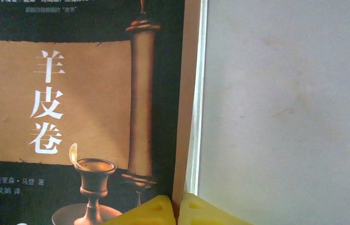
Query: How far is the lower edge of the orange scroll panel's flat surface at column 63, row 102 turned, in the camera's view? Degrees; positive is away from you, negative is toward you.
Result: -2
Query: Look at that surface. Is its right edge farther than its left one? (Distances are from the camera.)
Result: No.
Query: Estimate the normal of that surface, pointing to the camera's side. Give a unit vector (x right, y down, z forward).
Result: (-0.15, -0.01, -0.99)
